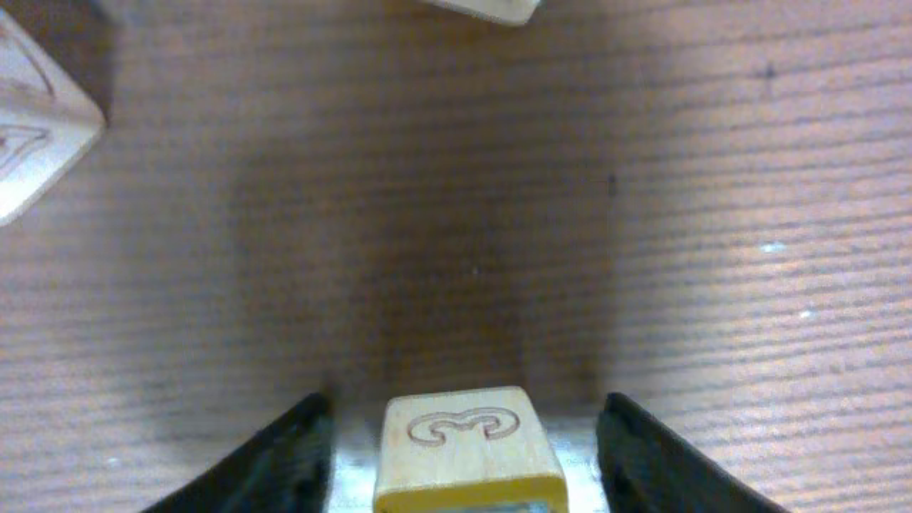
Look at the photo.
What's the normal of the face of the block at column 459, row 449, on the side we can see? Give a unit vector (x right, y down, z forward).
(-0.06, -0.98, -0.20)
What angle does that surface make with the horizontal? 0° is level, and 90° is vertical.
88°
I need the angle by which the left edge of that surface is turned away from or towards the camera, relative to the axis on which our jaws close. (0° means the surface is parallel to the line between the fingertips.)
4° away from the camera
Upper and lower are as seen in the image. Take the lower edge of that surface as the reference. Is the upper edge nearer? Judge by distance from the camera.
no
